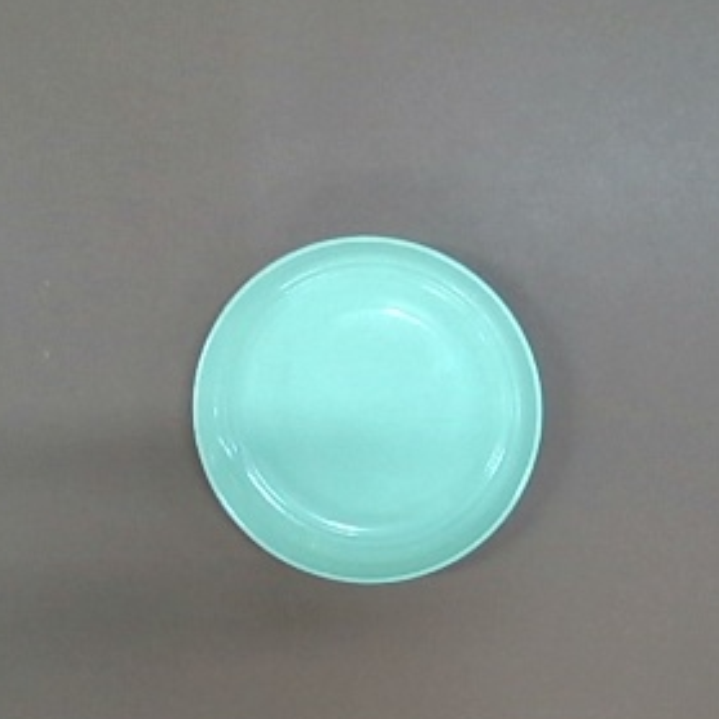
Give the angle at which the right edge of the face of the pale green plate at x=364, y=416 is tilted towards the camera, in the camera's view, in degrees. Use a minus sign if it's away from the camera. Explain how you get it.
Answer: Normal (right, down, forward): [-0.10, 0.07, -0.99]
Result: 5
